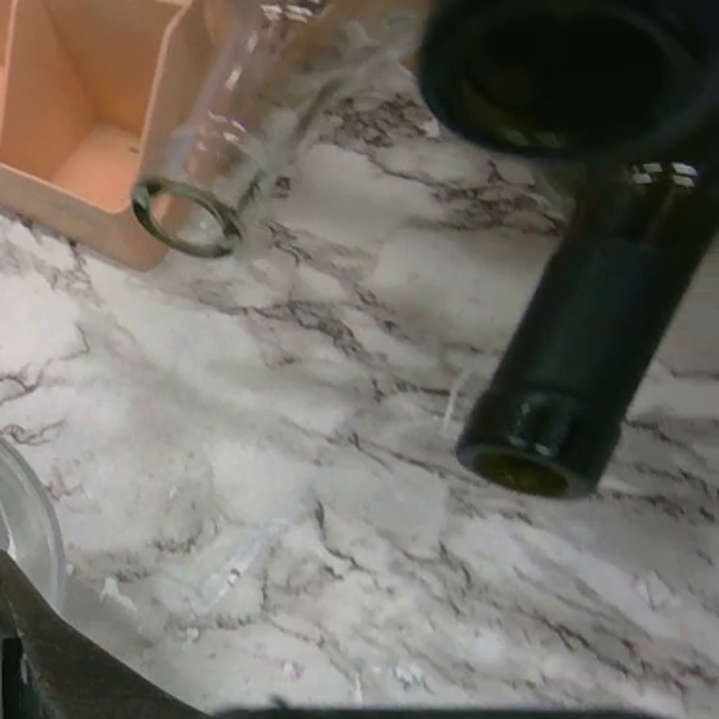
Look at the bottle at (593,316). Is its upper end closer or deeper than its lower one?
Deeper.
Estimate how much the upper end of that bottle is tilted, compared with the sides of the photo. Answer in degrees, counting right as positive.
22
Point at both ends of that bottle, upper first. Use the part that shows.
(676,114) and (523,492)
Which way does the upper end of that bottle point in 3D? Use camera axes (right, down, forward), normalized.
x=0.31, y=-0.85, z=0.43
